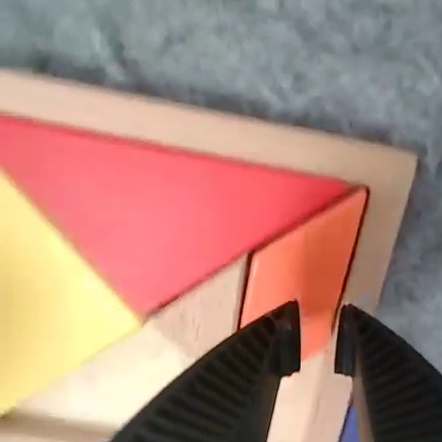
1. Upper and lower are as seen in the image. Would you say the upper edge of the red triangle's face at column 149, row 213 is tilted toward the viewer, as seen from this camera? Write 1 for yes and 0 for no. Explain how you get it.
Normal (right, down, forward): x=-0.25, y=0.34, z=-0.91
Result: 1
